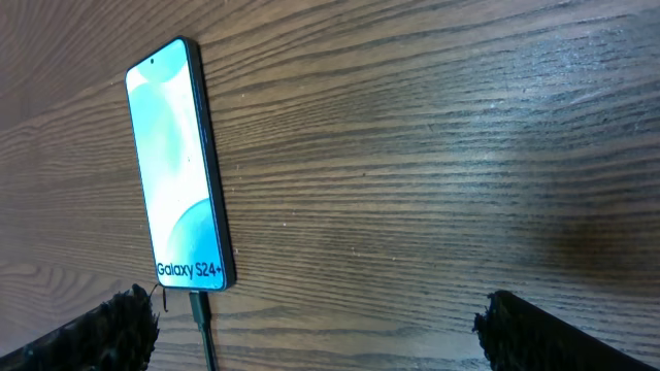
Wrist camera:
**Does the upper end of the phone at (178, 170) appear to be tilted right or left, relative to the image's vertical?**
left

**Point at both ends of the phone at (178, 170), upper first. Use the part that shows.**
(156, 36) and (199, 295)

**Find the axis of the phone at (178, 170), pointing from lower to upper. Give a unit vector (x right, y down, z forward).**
(-0.17, -0.99, 0.00)

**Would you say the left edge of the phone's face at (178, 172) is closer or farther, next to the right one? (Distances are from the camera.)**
farther

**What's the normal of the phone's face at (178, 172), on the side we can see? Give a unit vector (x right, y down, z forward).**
(-0.51, 0.09, -0.86)

